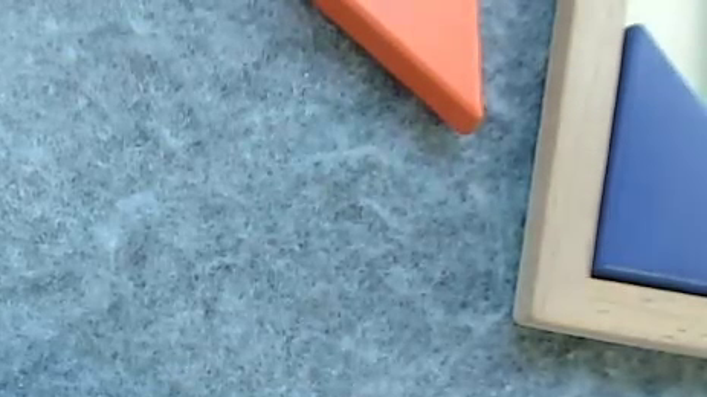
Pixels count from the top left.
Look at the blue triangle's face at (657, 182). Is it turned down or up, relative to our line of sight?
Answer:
Up
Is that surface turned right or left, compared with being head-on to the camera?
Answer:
Right
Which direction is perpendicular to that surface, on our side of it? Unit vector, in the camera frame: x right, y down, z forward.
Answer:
[0.16, -0.29, -0.94]
